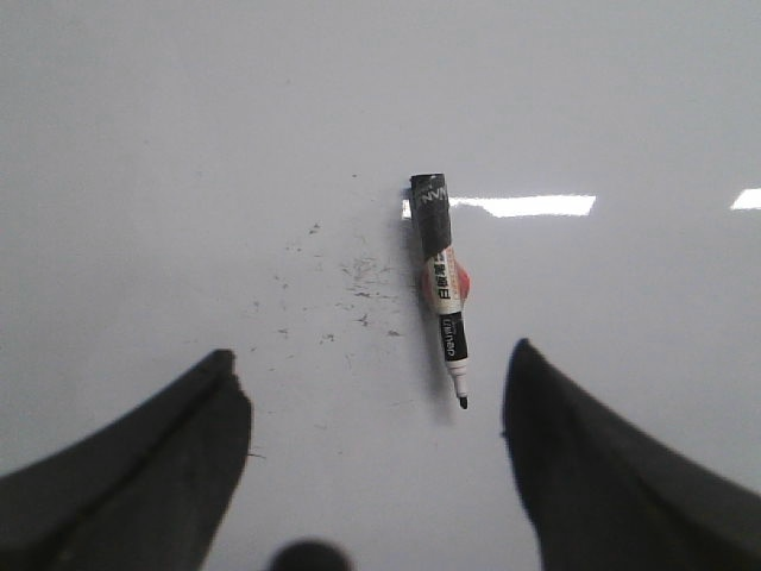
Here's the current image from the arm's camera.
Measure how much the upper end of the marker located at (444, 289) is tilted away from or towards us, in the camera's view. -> 7 degrees towards us.
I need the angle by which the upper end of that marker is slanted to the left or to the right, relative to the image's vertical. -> 10 degrees to the left.
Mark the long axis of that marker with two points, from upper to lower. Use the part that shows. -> (424, 173) and (465, 408)
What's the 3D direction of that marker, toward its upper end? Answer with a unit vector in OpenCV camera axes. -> x=-0.18, y=-0.98, z=-0.08
